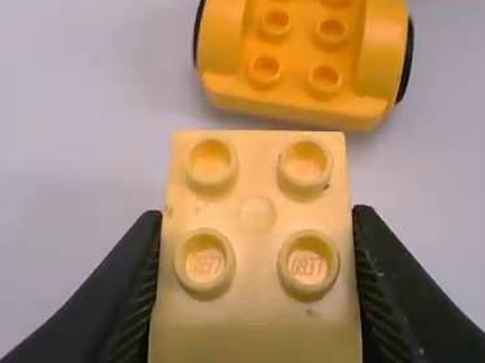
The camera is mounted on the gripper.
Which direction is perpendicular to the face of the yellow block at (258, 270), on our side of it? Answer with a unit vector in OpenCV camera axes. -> [-0.02, -0.40, -0.92]
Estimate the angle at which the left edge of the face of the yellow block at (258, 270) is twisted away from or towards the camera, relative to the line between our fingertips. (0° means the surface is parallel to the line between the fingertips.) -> 1° towards
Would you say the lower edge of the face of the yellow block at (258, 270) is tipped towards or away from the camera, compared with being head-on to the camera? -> Towards
